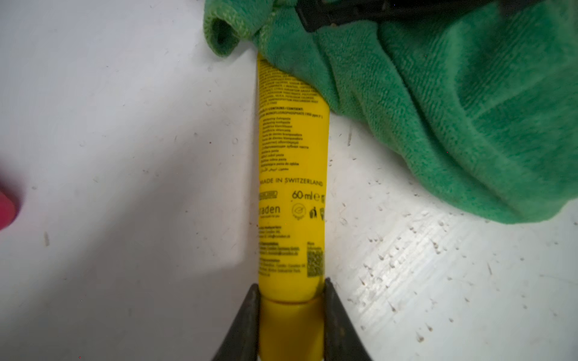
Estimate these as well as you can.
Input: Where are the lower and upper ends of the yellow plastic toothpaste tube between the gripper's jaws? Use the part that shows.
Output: (294,360) and (290,54)
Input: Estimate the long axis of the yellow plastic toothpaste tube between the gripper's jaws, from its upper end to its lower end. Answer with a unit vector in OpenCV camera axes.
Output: (0.01, 0.98, -0.18)
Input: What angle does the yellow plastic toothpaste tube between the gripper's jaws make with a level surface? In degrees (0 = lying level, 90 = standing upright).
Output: 4 degrees
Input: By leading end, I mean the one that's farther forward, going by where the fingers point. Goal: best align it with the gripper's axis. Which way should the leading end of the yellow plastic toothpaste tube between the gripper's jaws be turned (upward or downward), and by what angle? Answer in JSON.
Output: {"turn": "down", "degrees": 52}
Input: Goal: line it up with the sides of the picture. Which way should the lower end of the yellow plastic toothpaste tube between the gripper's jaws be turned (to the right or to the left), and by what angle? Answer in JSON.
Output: {"turn": "left", "degrees": 1}
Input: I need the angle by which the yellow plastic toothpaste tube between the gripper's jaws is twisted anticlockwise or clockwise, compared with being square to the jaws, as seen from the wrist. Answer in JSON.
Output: {"direction": "anticlockwise", "degrees": 1}
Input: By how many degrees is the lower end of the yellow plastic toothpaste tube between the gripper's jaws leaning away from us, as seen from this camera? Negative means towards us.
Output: -8
